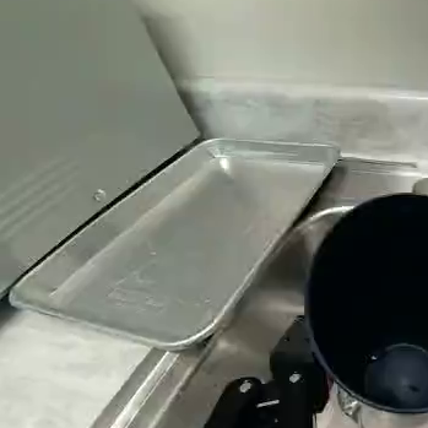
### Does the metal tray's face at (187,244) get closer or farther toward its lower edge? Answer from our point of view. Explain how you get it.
Normal (right, down, forward): (-0.40, -0.75, -0.52)
Result: Closer

